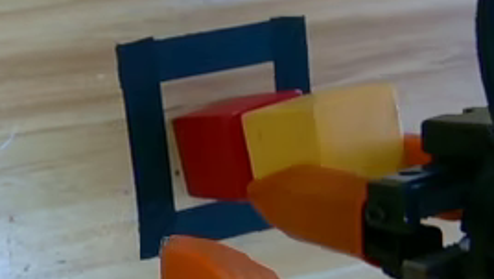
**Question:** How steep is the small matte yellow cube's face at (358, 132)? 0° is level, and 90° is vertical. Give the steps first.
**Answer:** Normal (right, down, forward): [0.56, 0.00, -0.83]
Up: [0.60, 0.00, -0.80]
Result: 2 degrees.

